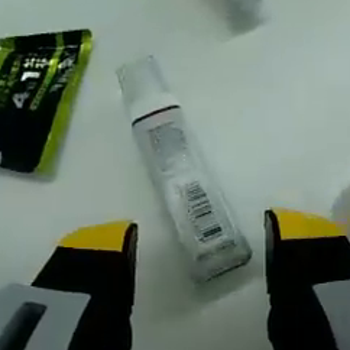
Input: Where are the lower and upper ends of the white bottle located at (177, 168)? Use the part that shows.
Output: (227, 271) and (131, 62)
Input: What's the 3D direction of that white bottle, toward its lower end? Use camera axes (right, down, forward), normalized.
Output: x=0.37, y=0.83, z=-0.42
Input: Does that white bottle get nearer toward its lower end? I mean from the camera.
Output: Yes.
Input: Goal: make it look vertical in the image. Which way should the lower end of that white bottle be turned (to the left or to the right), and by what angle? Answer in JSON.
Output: {"turn": "left", "degrees": 25}
